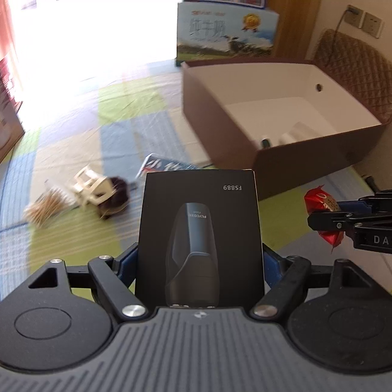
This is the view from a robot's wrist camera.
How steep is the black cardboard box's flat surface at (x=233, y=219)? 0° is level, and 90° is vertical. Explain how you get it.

Normal (right, down, forward): x=-0.04, y=-0.43, z=-0.90
Up: x=0.05, y=-0.55, z=-0.83
Result: 10 degrees

